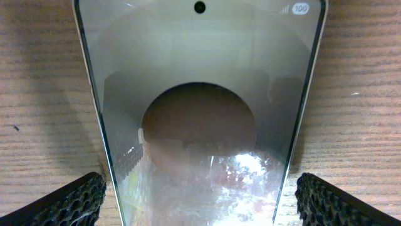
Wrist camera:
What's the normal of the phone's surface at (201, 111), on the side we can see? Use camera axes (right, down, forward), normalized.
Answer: [0.01, 0.46, -0.89]
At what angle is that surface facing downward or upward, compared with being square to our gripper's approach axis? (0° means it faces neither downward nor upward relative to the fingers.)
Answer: 1° downward
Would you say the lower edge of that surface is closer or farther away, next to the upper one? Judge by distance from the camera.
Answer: farther away
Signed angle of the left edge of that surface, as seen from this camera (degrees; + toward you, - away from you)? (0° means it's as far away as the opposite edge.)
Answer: 1
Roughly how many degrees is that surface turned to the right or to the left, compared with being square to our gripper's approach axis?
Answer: 1° to the right
